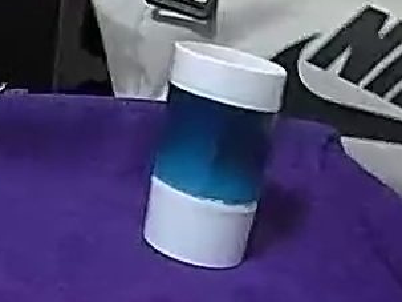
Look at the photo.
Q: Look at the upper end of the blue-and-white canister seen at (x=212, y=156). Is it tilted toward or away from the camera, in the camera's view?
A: toward
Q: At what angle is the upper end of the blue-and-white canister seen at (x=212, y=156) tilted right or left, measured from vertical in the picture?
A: 11 degrees right
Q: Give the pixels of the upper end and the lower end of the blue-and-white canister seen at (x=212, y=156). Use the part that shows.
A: (x=232, y=48) and (x=188, y=265)
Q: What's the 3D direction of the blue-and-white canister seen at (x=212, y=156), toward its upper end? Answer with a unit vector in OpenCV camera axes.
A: (0.21, -0.94, -0.27)
